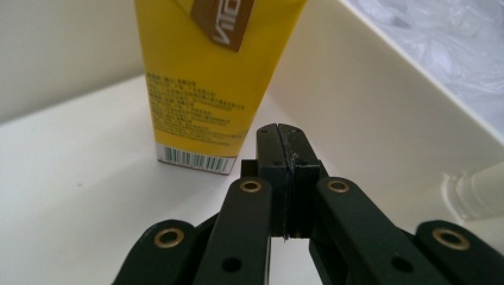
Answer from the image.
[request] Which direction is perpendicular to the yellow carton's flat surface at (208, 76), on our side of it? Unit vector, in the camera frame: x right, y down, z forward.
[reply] x=-0.09, y=0.84, z=-0.53
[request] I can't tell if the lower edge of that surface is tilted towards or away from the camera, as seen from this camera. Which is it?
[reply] away from the camera
